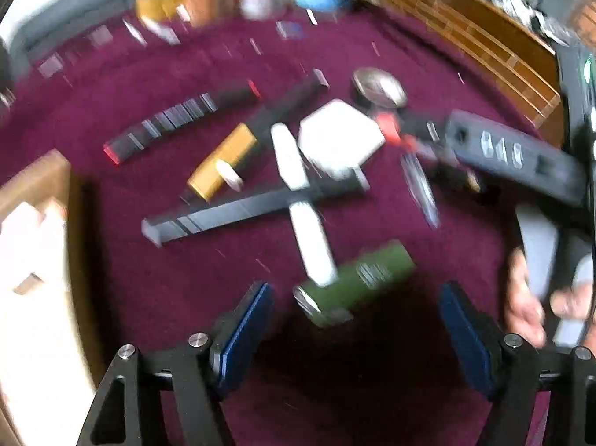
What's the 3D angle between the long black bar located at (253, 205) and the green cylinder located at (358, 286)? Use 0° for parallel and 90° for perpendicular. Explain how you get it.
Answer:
Ends: right (367, 180); left (142, 234)
Axis, left to right (right, down, forward): [0.96, -0.24, 0.17]
Other ends: right (406, 251); left (308, 319)
Other axis, left to right: [0.85, -0.42, 0.32]
Result: 15 deg.
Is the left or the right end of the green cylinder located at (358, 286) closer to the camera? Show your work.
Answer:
Ends: left (308, 319); right (406, 251)
Axis, right to left (right, down, forward): [-0.85, 0.42, -0.32]
Result: Left.
